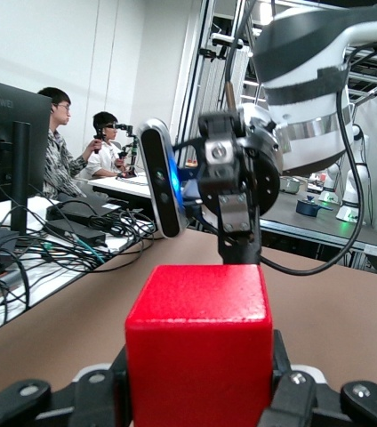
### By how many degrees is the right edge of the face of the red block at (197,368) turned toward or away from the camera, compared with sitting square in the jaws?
0 degrees.

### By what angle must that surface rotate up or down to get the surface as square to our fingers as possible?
Turn it up by 6 degrees.

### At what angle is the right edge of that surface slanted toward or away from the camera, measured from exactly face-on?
Toward the camera by 5 degrees.

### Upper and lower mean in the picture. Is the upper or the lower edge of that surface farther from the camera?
The lower edge.

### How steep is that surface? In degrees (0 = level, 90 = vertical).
89 degrees.

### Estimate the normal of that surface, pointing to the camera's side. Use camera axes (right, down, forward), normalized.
[-0.11, 0.18, -0.98]

